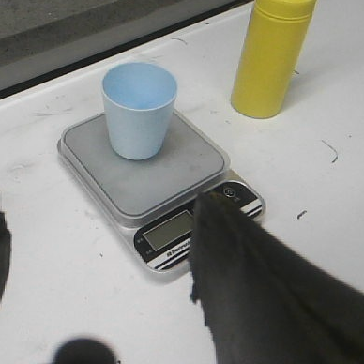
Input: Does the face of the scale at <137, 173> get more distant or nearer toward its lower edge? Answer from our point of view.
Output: nearer
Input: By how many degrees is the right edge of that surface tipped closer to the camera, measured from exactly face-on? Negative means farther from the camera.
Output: -4
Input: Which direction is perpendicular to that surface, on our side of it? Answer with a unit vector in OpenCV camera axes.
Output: (0.12, -0.63, -0.77)
